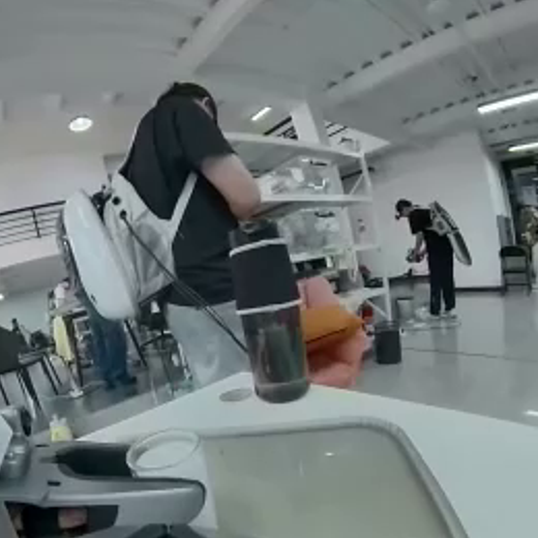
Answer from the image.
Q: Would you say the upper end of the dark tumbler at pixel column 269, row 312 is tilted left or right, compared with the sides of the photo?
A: left
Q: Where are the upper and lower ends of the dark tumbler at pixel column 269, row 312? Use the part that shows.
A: column 251, row 220 and column 284, row 402
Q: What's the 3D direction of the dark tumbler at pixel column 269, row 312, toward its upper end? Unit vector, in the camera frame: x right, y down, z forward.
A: (-0.20, -0.98, 0.00)
